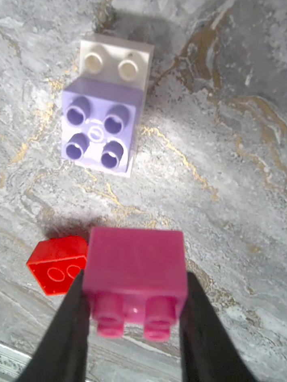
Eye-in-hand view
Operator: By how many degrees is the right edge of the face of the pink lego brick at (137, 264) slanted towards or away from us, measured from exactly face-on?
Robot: away by 1°
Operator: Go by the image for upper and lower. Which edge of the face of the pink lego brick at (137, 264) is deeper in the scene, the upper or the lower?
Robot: upper
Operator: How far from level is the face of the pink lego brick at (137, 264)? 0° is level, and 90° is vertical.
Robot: 69°
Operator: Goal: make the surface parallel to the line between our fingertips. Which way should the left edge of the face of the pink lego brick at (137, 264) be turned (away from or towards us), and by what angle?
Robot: turn it away from us by 1°
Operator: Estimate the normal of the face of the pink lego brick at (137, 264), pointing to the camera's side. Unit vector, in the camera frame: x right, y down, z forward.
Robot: [0.03, -0.52, -0.85]
